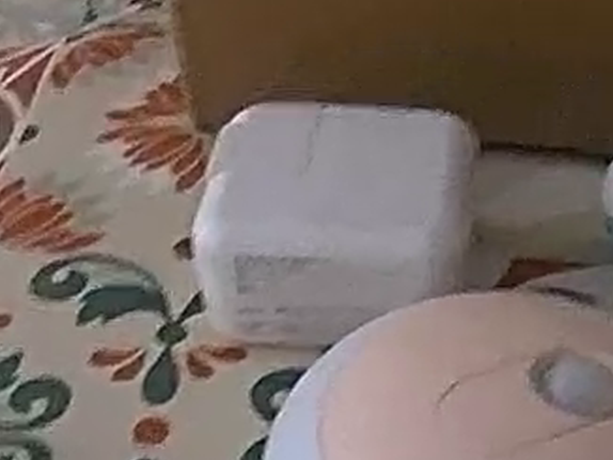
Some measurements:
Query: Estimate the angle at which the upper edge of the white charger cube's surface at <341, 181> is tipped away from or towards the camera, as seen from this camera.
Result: Away by 50 degrees.
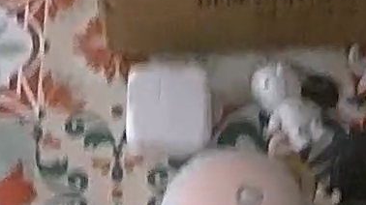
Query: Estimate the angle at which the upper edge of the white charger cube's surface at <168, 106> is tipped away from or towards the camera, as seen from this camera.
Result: Away by 26 degrees.
